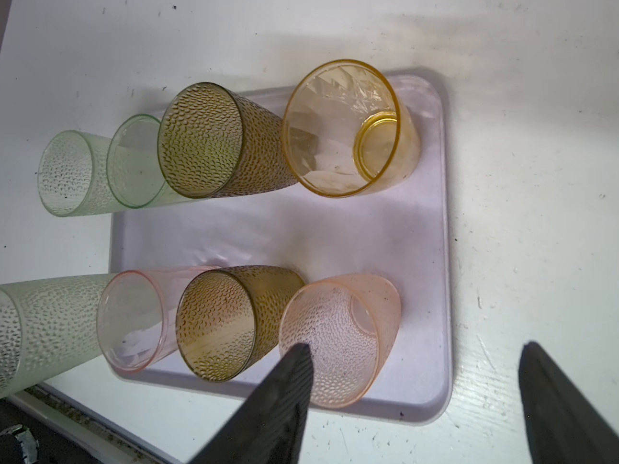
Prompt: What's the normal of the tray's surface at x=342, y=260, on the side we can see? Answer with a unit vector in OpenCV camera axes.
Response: x=-0.56, y=0.06, z=-0.83

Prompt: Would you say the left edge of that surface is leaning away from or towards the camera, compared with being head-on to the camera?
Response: Away from the camera.

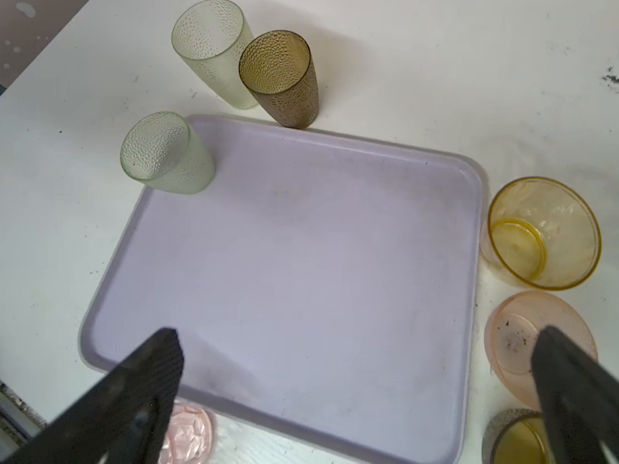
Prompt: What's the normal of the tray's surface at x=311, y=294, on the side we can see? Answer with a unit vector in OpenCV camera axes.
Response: x=-0.23, y=-0.22, z=-0.95

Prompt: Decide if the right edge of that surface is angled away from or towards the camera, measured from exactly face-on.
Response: Towards the camera.

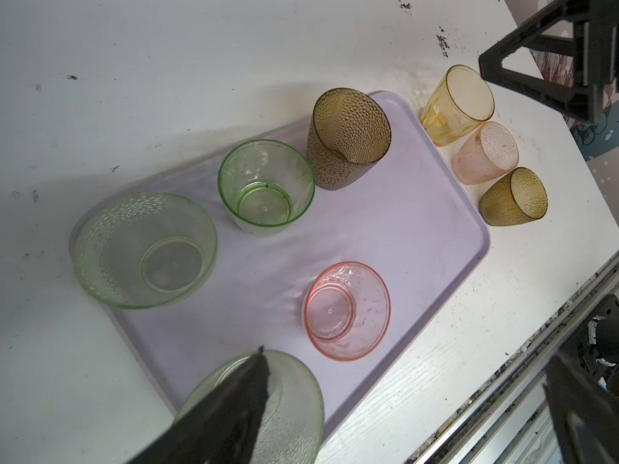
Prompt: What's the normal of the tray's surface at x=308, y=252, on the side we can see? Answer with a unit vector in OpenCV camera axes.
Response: x=0.17, y=-0.24, z=-0.96

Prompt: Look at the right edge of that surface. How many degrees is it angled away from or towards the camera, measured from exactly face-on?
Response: Away from the camera by 10 degrees.

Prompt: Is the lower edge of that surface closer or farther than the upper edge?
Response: Closer.

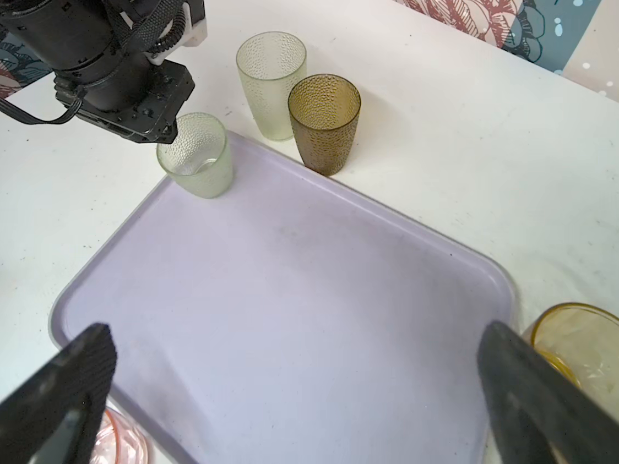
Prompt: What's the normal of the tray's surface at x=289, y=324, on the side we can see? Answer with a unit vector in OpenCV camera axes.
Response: x=-0.03, y=-0.43, z=-0.90

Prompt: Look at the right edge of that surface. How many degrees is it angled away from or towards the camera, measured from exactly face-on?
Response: Towards the camera by 4 degrees.

